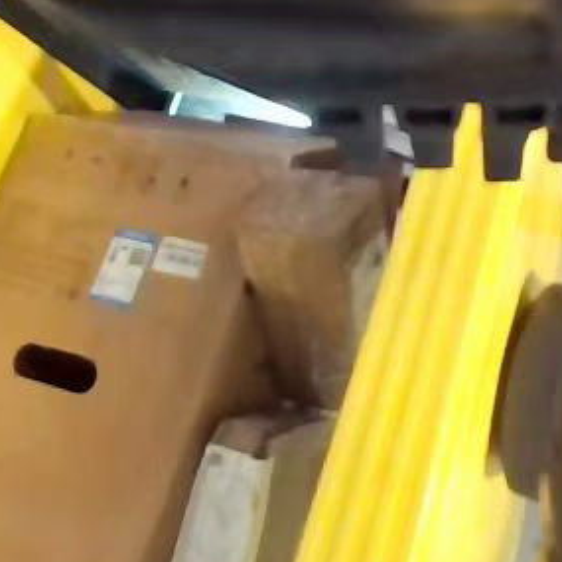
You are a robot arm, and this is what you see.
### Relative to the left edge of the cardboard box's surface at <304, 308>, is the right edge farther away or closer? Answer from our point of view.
closer

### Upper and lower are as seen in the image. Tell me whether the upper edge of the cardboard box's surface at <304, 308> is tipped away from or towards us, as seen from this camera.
towards

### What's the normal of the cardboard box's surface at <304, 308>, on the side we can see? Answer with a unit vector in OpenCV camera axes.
[-0.45, 0.56, -0.70]

